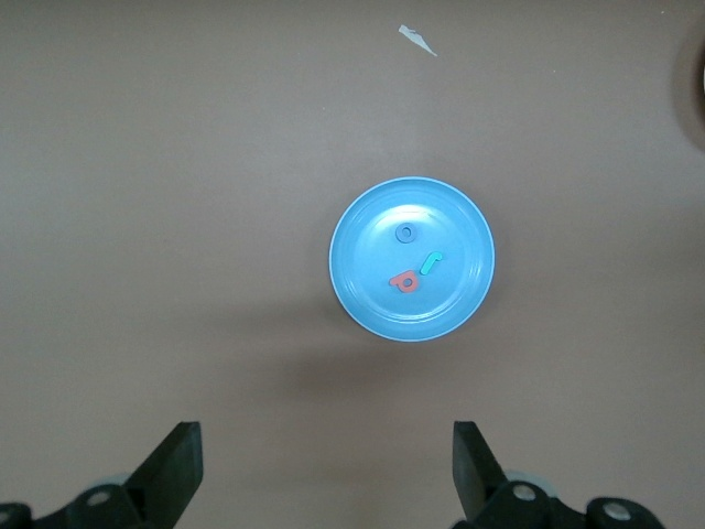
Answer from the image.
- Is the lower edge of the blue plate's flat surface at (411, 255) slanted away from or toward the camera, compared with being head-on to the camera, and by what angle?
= 5 degrees away from the camera
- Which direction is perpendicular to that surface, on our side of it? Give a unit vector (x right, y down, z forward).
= (0.02, 0.10, -0.99)
